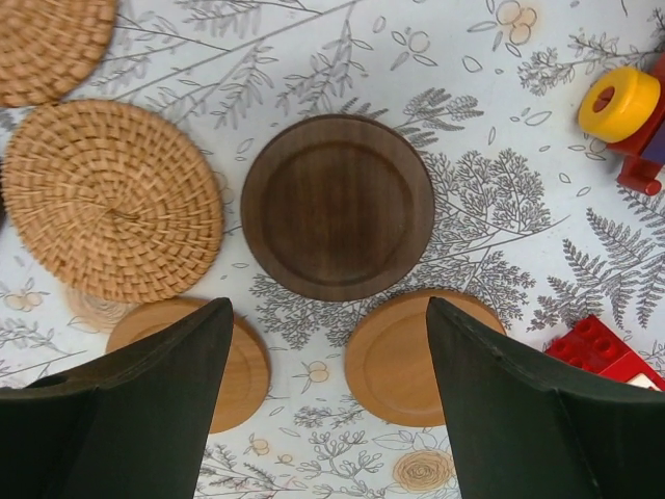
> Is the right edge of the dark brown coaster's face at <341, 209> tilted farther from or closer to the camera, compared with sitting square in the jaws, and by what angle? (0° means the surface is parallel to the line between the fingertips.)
0°
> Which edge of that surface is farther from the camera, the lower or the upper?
Lower
